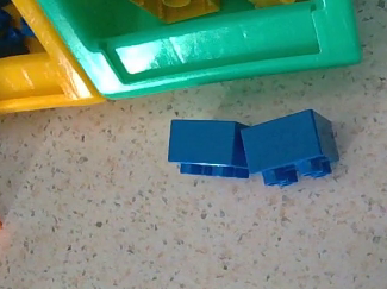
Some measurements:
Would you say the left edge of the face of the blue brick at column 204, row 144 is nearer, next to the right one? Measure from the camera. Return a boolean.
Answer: False
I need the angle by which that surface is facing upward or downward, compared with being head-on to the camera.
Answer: Upward by 8°
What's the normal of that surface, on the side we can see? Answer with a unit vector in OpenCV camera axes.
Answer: x=-0.50, y=-0.13, z=-0.86
